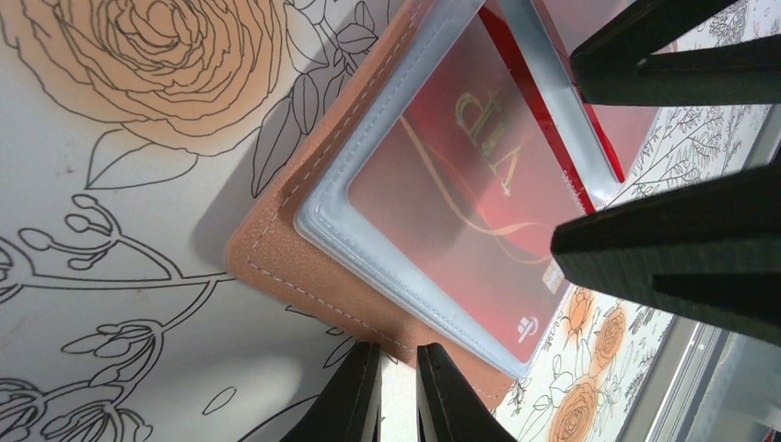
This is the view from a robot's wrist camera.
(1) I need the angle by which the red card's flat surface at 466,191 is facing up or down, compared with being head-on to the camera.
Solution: down by 8 degrees
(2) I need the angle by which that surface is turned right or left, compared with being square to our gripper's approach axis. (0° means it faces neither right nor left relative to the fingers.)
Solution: right by 36 degrees
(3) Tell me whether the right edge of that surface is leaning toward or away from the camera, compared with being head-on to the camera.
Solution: away
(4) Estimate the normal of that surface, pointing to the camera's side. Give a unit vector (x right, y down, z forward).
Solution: [0.56, 0.15, -0.81]
